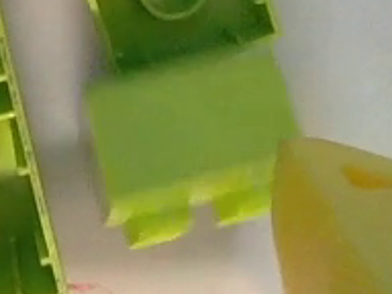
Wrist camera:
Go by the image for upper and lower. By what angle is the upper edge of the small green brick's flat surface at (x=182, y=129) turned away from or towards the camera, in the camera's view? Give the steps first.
Normal (right, down, forward): (0.05, -0.29, -0.96)
Result: 18 degrees away
